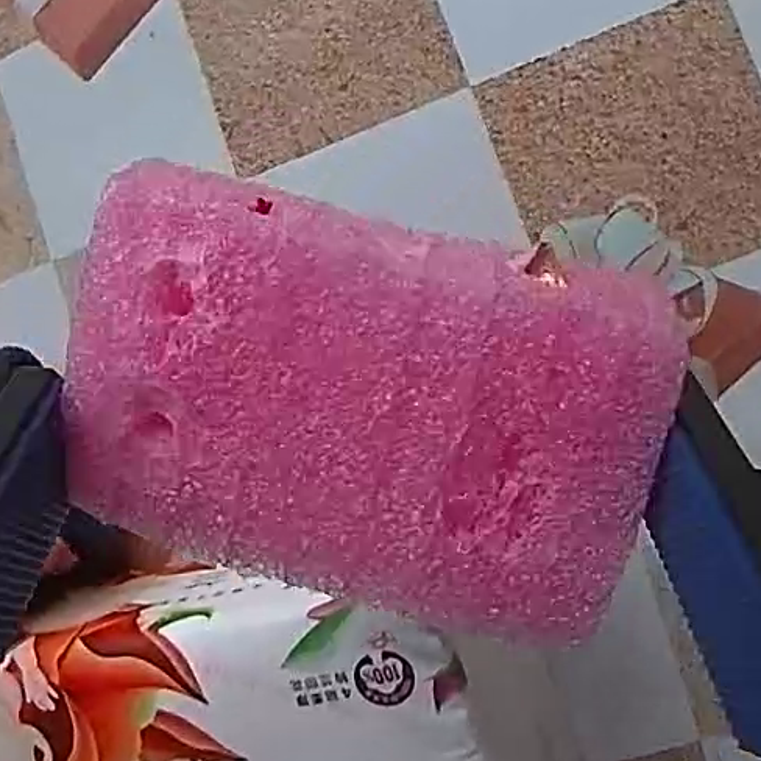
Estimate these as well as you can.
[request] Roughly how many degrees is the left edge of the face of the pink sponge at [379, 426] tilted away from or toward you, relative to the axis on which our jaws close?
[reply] Away from me by 8°
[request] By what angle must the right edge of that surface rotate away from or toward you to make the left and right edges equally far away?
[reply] Turn it away from me by 6°
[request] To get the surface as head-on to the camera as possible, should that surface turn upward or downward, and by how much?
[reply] Turn it upward by 17°
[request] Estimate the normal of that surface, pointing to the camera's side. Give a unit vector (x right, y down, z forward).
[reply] x=-0.11, y=0.25, z=-0.96
